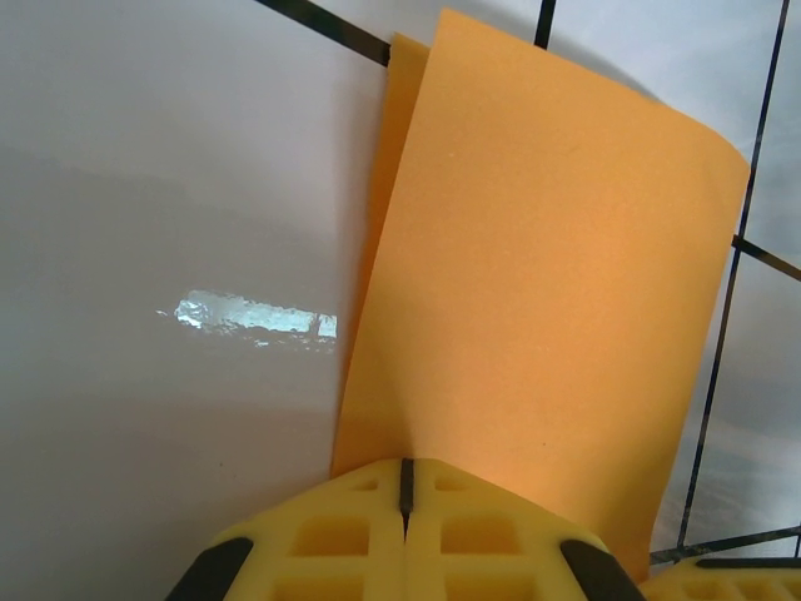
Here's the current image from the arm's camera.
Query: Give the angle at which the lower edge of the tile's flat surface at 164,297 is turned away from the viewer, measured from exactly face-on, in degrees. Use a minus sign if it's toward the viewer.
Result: 5
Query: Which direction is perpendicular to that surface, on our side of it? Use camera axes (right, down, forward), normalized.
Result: (0.53, 0.09, -0.85)
